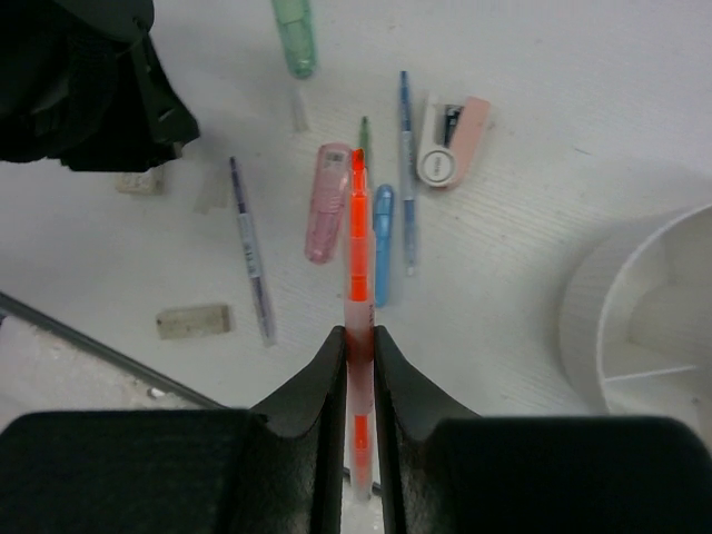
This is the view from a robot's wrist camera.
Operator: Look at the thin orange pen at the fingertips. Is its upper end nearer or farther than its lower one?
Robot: nearer
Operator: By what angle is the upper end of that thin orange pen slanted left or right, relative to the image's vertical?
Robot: 0 deg
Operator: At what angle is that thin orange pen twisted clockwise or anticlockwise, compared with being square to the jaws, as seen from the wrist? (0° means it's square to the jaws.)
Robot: 0 deg
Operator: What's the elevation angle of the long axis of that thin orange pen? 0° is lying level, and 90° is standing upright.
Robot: 19 deg
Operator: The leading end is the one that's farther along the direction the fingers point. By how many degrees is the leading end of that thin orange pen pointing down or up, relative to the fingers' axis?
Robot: 59 deg up
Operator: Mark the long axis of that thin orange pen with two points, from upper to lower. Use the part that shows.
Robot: (359, 149) and (361, 499)
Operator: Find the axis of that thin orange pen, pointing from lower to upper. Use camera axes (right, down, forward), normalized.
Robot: x=-0.01, y=-0.95, z=-0.32
